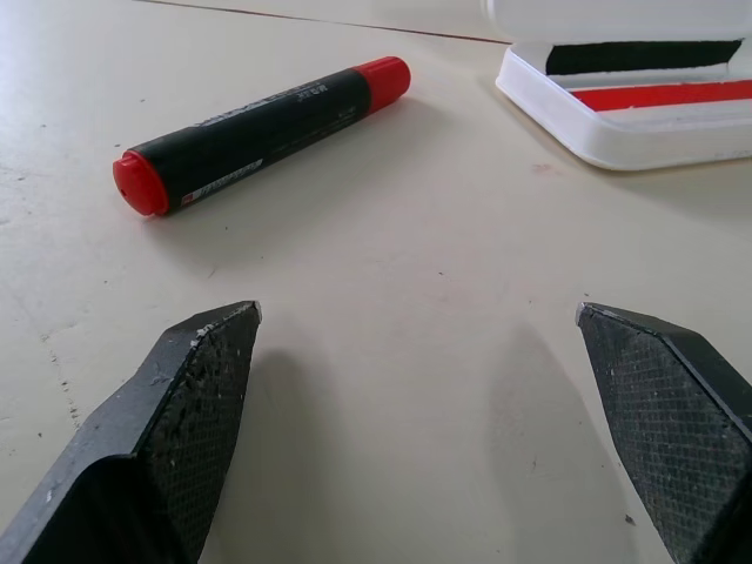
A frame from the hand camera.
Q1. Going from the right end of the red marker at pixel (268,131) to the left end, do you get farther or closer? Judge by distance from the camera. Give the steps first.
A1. Ends: left (122,193); right (409,72)
Axis, right to left (right, down, forward): (-0.63, 0.51, -0.58)
Result: Closer

